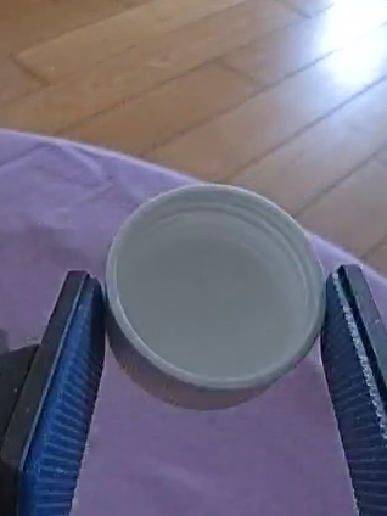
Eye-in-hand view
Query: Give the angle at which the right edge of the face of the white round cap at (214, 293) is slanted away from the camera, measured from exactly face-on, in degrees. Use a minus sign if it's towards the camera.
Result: 6
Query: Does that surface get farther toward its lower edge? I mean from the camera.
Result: no
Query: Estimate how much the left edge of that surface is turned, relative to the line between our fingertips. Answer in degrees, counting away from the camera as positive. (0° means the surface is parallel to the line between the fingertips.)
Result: -4
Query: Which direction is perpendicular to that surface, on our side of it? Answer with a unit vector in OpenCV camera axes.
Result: (0.07, -0.43, -0.90)
